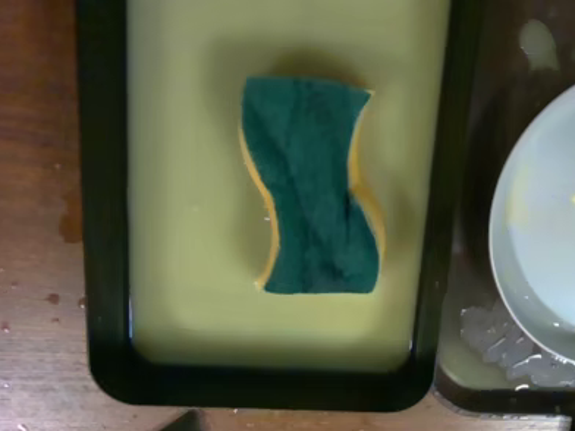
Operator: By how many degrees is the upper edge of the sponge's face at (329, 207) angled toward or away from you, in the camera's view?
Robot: 6 degrees toward me
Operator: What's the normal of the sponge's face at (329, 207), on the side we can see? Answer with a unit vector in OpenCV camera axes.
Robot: [-0.11, 0.12, -0.99]
